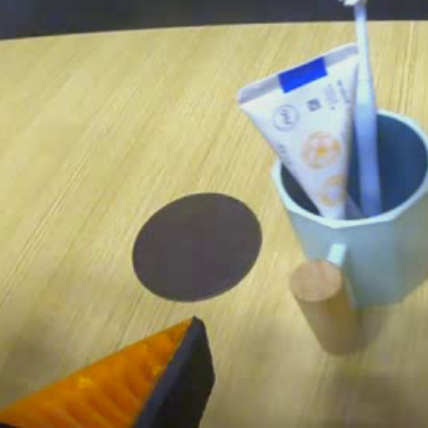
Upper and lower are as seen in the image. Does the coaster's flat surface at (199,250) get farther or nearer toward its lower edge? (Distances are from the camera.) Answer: Nearer.
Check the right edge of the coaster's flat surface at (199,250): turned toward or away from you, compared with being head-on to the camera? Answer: Toward.
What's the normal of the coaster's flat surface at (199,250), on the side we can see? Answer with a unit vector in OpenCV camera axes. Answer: x=-0.33, y=-0.56, z=-0.76
